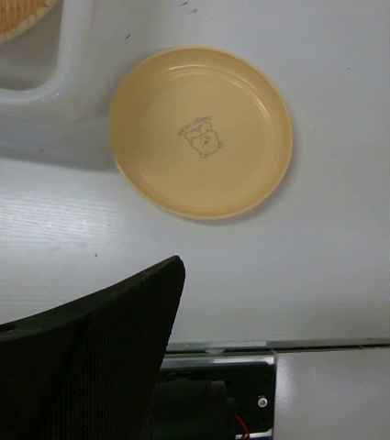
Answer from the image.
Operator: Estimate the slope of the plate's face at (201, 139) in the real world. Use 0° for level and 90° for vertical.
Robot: 1°
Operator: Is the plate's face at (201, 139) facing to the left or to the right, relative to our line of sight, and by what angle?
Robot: 4° right
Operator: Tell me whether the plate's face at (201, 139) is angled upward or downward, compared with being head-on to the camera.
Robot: up
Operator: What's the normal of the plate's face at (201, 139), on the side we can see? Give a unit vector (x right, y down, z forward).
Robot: [0.03, -0.11, -0.99]
